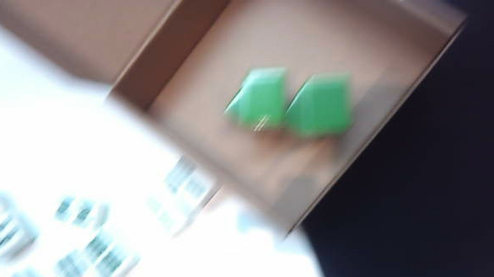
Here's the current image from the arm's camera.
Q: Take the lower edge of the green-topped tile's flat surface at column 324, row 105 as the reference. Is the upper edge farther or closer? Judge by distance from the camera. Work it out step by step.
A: Normal (right, down, forward): [-0.15, -0.24, -0.96]
Result: Farther
